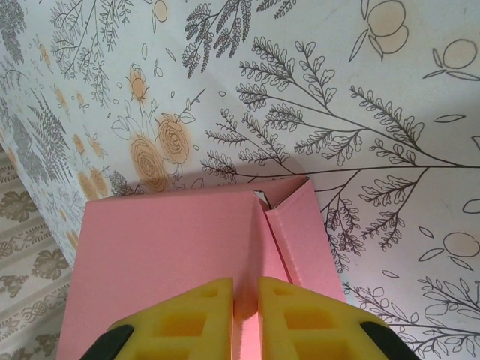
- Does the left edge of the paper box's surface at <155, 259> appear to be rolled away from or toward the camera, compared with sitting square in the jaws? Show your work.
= Normal (right, down, forward): (-0.71, -0.17, -0.68)
Line between the fingertips: (1.00, -0.02, -0.01)
Result: away from the camera
